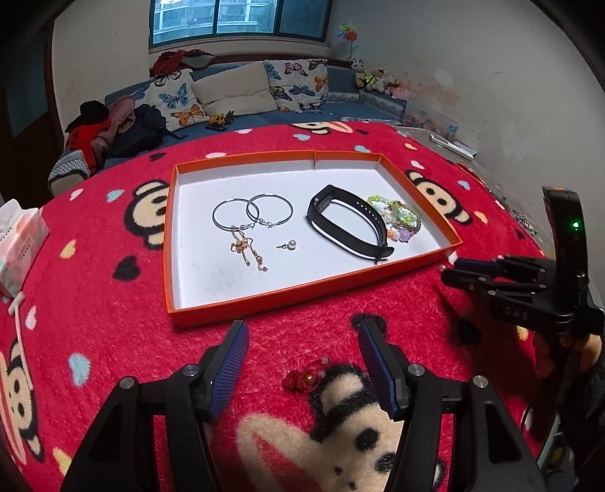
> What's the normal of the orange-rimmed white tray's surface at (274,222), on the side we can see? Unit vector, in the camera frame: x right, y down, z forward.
x=0.15, y=-0.64, z=-0.75
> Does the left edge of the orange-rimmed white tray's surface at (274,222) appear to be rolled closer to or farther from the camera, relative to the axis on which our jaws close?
Closer.
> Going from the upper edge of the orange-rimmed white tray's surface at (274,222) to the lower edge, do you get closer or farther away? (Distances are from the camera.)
Closer.
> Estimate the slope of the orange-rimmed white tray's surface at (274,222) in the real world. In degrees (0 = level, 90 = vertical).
2 deg.
